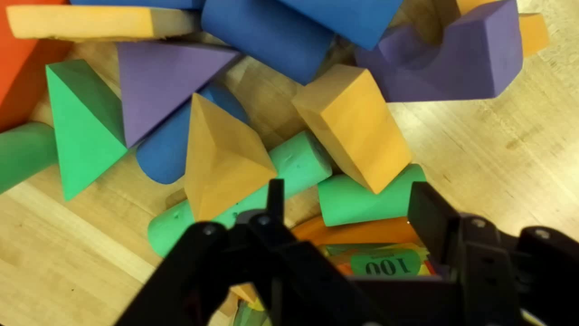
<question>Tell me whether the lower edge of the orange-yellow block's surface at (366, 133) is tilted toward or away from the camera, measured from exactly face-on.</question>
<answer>away</answer>
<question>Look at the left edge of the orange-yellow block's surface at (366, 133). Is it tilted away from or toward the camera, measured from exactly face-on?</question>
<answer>toward</answer>
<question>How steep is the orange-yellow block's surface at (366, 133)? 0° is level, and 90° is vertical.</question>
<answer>33°</answer>
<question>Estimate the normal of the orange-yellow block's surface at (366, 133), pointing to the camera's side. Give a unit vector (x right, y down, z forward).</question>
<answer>x=0.46, y=0.27, z=-0.85</answer>
